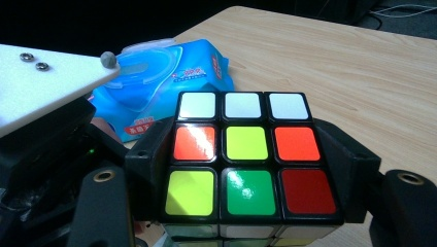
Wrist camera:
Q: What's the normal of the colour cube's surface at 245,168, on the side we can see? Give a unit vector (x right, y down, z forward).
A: x=-0.01, y=-0.63, z=-0.78
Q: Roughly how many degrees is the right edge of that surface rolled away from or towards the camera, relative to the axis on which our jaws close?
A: towards the camera by 1 degree
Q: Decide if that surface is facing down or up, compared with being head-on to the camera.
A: up
